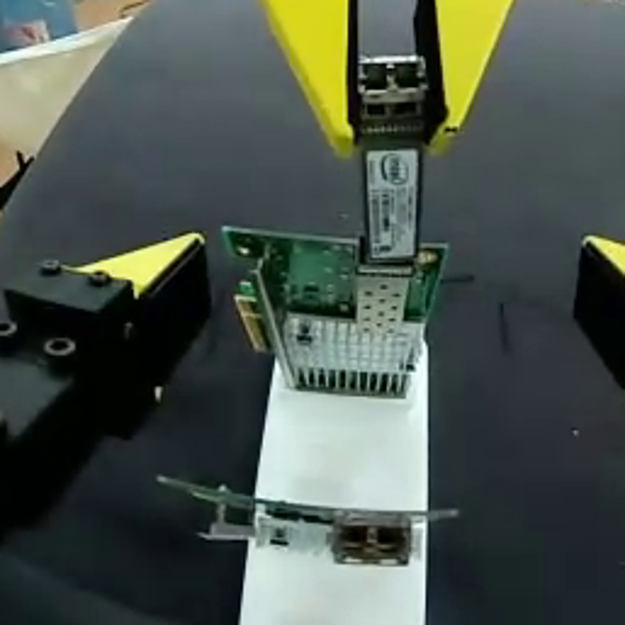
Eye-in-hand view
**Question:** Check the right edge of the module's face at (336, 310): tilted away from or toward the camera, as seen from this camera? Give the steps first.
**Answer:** Normal (right, down, forward): (-0.16, 0.87, -0.47)
Result: toward the camera

